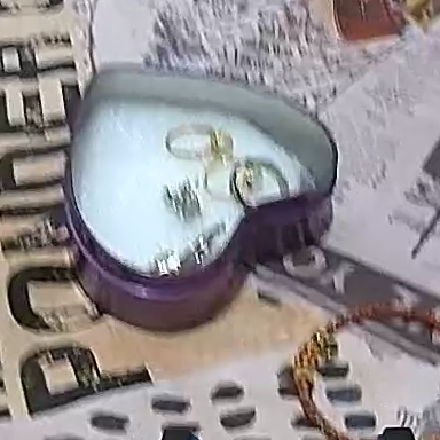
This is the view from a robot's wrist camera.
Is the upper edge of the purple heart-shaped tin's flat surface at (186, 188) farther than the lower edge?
yes
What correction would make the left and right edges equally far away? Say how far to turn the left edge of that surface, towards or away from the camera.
turn it away from the camera by 4°
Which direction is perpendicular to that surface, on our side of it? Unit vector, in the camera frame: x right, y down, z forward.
(0.07, -0.72, -0.69)
